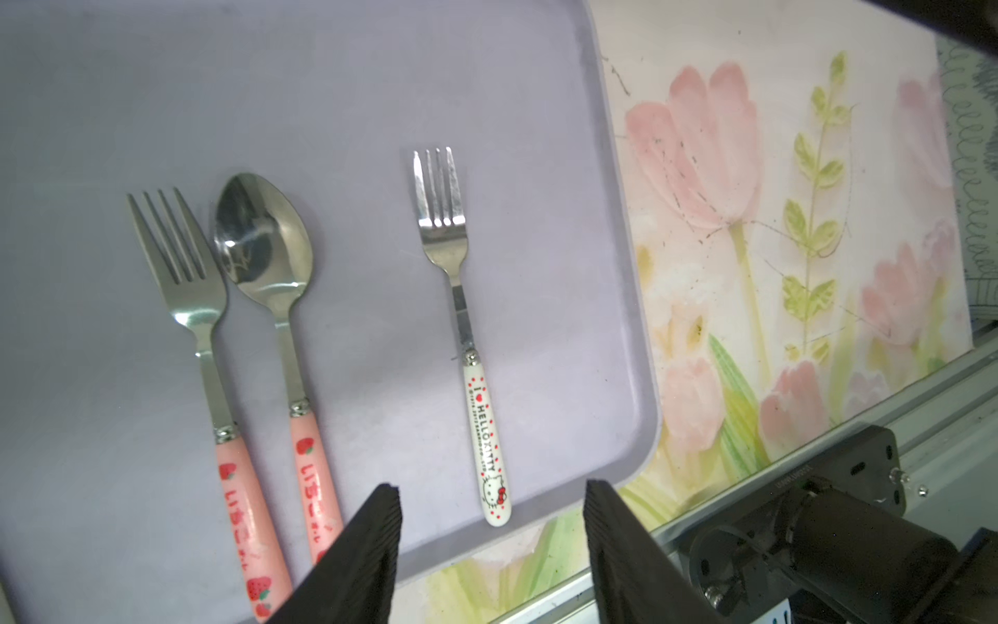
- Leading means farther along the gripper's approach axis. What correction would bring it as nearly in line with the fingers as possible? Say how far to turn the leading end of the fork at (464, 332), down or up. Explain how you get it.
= Ends: upper (428, 149); lower (502, 525)
Axis, lower to upper (right, down, forward): [-0.21, -0.98, 0.00]
Fingers: [-0.01, -0.47, 0.88]
Result: Turn it down by 62°
